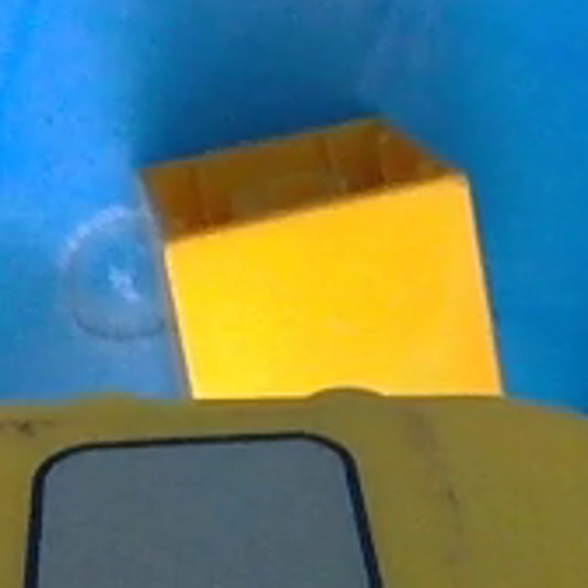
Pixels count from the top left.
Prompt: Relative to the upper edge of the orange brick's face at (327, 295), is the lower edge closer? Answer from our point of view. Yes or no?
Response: no

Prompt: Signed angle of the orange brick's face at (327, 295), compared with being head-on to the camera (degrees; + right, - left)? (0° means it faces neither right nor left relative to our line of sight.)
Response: 14

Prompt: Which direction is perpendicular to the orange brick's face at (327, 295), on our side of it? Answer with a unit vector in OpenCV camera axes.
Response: x=0.21, y=0.30, z=-0.93

